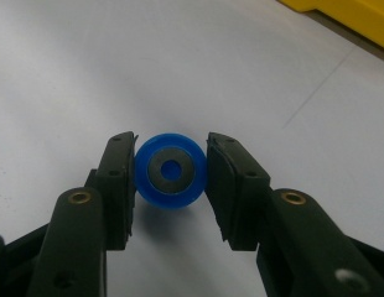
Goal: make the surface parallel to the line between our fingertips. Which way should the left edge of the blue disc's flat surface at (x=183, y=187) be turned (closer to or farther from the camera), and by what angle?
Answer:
0 deg
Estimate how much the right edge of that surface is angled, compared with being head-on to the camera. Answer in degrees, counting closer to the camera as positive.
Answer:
-8
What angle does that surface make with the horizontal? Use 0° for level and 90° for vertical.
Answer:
18 deg
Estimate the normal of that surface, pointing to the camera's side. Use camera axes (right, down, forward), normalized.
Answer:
[0.16, -0.15, -0.98]
